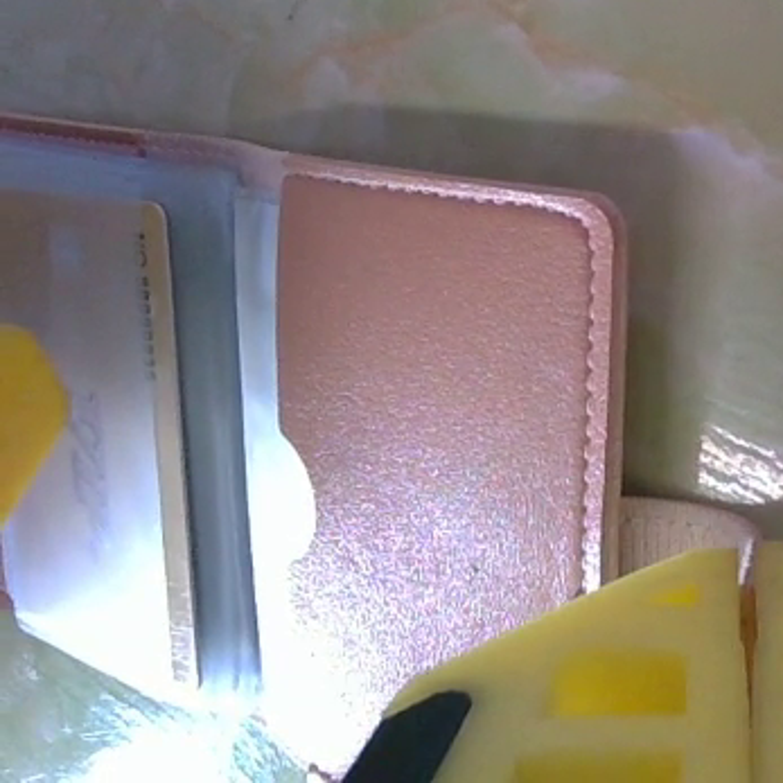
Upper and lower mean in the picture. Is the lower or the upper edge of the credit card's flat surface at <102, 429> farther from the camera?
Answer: lower
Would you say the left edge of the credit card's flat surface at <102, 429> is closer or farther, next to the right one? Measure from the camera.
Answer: farther
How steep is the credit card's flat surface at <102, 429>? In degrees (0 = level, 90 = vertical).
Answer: 4 deg
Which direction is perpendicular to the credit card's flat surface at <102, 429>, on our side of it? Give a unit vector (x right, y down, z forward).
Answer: (-0.66, 0.26, -0.71)
